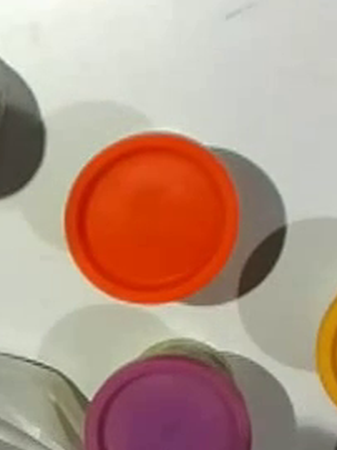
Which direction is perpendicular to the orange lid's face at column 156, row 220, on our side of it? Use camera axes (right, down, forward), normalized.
x=-0.17, y=0.01, z=-0.99

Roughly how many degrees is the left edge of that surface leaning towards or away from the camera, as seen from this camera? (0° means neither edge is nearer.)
10° away

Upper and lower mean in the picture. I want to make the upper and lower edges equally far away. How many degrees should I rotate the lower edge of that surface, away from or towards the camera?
Turn it 1° towards the camera

